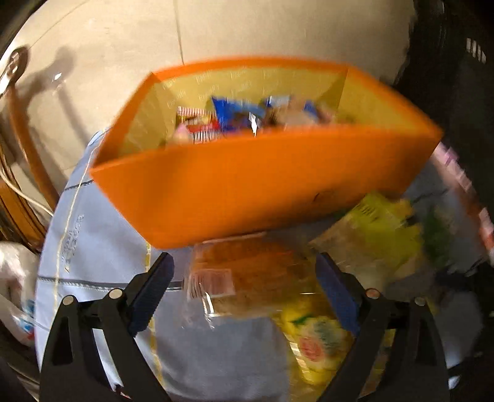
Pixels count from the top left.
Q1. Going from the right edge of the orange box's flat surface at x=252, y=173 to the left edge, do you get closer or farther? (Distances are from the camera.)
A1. closer

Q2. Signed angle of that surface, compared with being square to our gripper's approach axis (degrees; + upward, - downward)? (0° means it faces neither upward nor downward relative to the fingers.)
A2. -40

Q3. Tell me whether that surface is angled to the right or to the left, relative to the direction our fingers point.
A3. right

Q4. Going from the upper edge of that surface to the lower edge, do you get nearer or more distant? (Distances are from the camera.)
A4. more distant

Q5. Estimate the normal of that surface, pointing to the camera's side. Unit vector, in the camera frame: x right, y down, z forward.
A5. (0.21, 0.80, -0.56)

